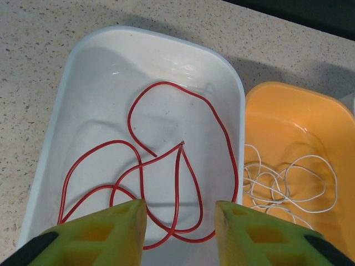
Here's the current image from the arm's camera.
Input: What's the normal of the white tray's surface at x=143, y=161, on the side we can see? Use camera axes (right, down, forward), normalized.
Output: [0.27, -0.22, -0.94]
